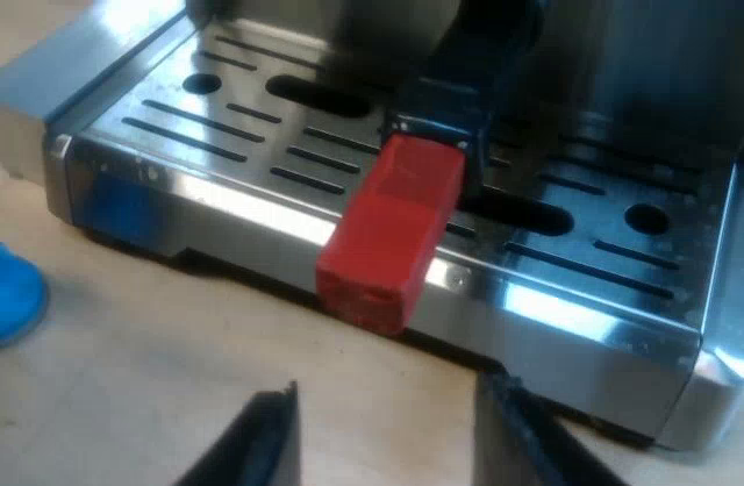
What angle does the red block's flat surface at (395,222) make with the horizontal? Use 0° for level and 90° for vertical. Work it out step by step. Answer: Normal (right, down, forward): [0.01, -0.69, -0.72]
Up: [0.00, -0.71, -0.71]
Result: 2°
